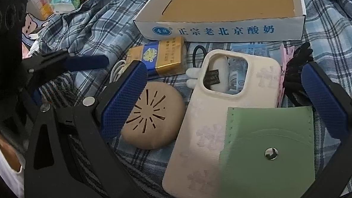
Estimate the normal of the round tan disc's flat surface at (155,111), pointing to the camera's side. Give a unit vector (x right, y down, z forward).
x=-0.41, y=-0.42, z=-0.81
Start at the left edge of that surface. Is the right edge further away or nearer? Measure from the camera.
nearer
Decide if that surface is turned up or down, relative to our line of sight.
up
